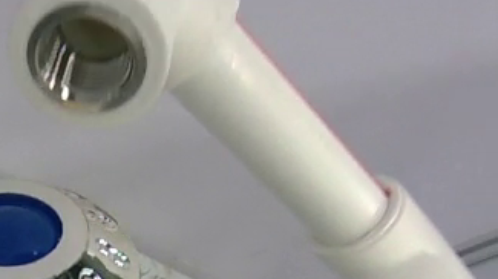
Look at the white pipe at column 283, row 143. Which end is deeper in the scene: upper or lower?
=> Lower.
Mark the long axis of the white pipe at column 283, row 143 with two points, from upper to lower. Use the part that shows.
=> column 201, row 54 and column 365, row 234
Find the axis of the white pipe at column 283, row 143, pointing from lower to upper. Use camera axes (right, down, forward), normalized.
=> (-0.61, -0.64, -0.47)
